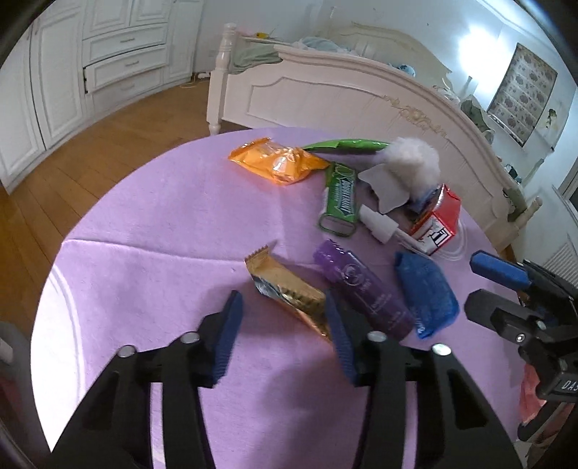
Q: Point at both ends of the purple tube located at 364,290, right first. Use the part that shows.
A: 407,334 and 319,246
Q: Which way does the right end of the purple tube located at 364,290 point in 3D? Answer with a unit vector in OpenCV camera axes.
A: [0.64, 0.64, -0.42]
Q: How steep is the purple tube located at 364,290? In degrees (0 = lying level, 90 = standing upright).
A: 8°
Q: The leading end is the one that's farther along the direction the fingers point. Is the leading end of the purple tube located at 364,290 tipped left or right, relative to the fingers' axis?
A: left
